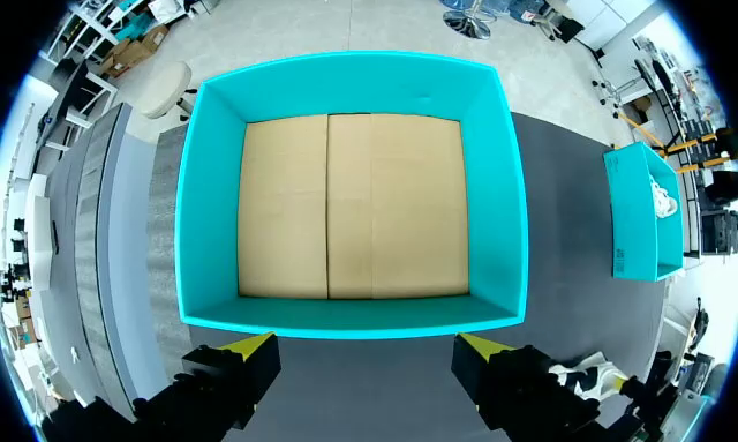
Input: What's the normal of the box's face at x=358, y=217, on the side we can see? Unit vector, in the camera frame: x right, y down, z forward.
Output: (0.02, -0.11, -0.99)
